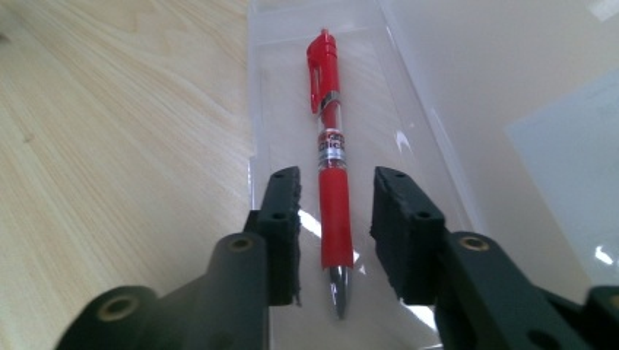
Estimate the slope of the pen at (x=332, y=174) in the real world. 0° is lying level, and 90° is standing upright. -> 0°.
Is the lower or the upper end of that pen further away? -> Upper.
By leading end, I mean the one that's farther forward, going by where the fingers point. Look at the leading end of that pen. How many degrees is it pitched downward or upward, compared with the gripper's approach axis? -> 41° up.
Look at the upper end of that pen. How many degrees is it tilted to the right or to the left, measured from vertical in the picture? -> 4° left.
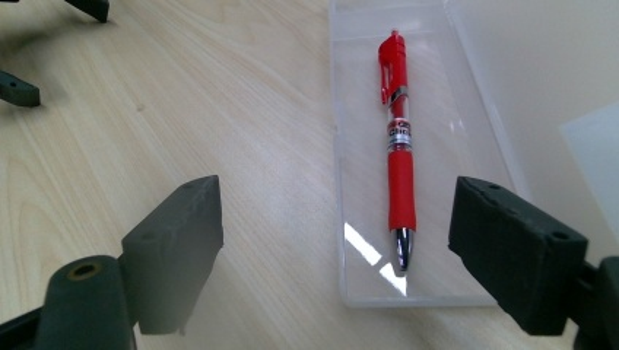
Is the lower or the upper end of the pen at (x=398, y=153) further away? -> Upper.
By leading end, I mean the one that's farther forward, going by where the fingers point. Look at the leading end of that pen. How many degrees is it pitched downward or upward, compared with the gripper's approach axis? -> 42° up.
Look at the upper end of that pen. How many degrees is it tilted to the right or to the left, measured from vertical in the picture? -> 3° left.
